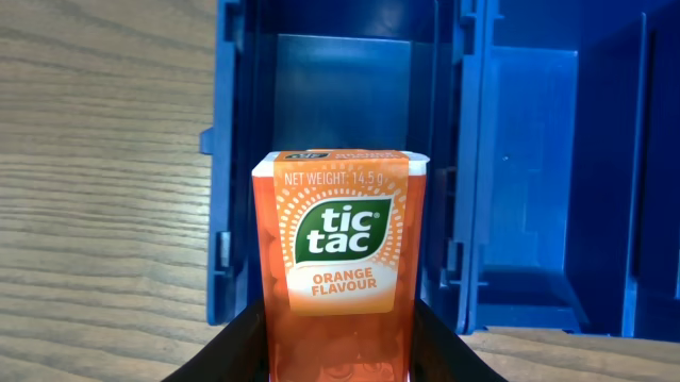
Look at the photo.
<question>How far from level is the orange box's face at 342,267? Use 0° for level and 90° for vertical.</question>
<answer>11°</answer>
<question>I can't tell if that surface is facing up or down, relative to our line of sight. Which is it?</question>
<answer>Down</answer>
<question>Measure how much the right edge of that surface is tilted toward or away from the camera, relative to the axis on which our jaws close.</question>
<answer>Away by 5°</answer>
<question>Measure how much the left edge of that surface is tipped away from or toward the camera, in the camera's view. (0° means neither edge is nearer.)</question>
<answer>Toward by 3°</answer>
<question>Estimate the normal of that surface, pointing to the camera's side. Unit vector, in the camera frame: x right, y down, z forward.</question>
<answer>[0.05, 0.21, -0.98]</answer>
